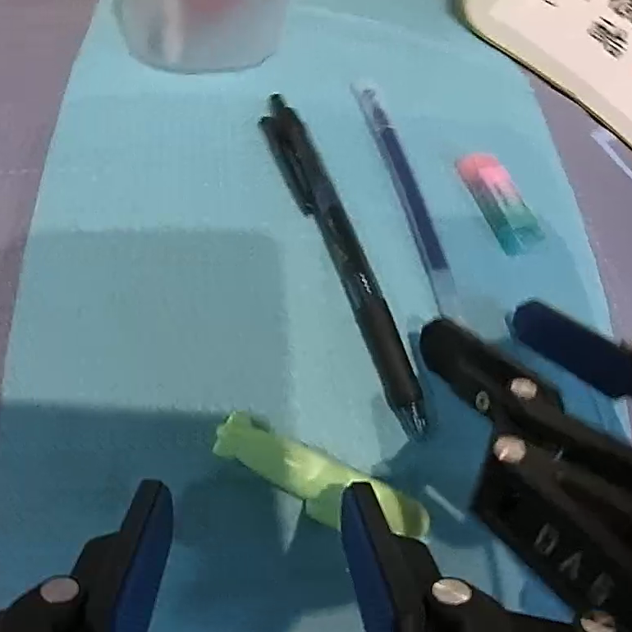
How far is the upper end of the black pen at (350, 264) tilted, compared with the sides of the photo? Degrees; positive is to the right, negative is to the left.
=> -24
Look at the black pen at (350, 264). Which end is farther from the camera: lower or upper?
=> The upper end.
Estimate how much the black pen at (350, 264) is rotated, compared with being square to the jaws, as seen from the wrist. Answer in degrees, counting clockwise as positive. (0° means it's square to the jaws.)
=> -22
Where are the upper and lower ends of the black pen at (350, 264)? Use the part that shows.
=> (269, 97) and (421, 437)
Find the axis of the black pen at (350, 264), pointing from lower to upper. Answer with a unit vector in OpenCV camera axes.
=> x=-0.36, y=-0.90, z=0.26
